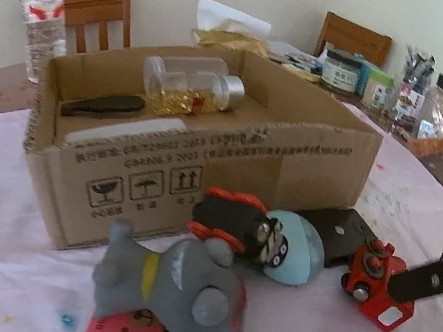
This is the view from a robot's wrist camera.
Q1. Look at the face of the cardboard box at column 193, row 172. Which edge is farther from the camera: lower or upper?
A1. lower

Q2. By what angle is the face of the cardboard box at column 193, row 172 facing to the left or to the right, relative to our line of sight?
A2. 23 deg right

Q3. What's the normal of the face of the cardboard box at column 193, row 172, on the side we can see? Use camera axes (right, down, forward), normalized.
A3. (0.38, 0.53, -0.76)

